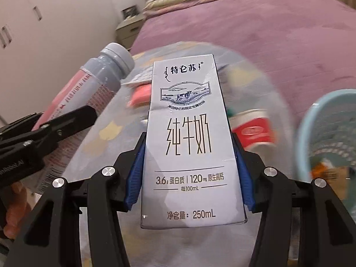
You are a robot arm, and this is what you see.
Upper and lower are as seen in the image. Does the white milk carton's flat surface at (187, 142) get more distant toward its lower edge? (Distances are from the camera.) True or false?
False.

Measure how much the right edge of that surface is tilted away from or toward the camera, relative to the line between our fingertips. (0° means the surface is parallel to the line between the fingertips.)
6° toward the camera.

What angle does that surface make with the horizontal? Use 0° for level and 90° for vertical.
11°.

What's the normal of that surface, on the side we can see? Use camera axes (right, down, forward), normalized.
(-0.16, -0.49, -0.86)

